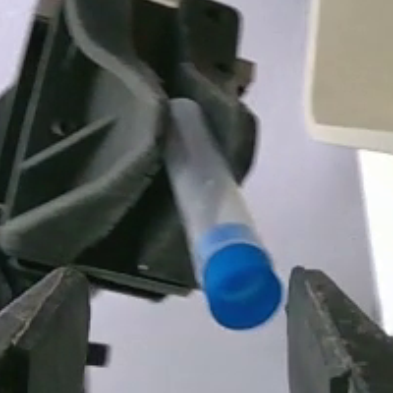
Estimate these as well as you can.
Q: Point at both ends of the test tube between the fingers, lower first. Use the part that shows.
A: (252, 328) and (176, 99)
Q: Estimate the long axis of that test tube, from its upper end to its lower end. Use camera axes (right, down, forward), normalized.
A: (0.15, 0.48, -0.86)
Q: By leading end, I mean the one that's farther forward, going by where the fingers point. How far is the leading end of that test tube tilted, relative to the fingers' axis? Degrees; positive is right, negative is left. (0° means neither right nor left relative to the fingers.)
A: -10
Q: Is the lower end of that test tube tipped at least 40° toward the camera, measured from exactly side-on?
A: Yes.
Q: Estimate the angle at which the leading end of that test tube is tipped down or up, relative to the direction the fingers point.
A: Down by 21°.
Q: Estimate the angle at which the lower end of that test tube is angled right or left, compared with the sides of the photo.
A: Right by 18°.
